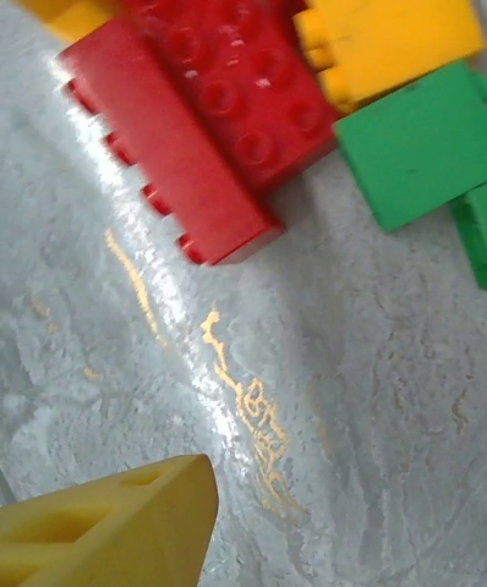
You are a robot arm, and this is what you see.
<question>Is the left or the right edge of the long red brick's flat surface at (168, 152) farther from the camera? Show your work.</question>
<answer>Normal (right, down, forward): (-0.23, 0.10, -0.97)
Result: Left</answer>
